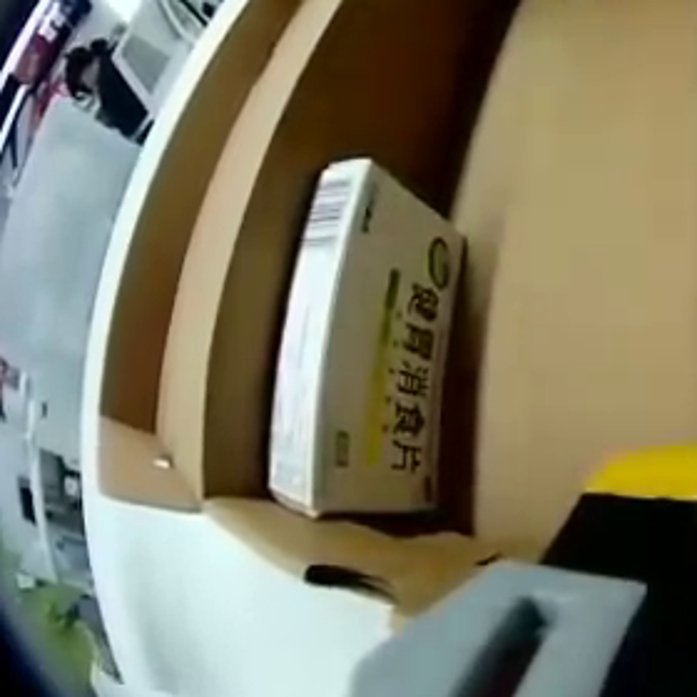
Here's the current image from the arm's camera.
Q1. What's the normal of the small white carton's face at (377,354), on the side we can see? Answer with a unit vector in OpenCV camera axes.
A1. (0.63, 0.05, -0.78)

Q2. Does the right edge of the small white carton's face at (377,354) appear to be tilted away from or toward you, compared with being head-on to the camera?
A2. Away from me.

